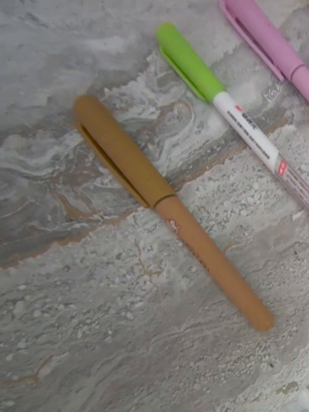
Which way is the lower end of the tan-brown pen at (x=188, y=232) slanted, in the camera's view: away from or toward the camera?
Toward the camera.
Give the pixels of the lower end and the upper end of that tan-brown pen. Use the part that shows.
(x=270, y=327) and (x=72, y=99)
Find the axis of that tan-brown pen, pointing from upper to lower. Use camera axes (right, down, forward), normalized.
x=0.54, y=0.74, z=-0.40
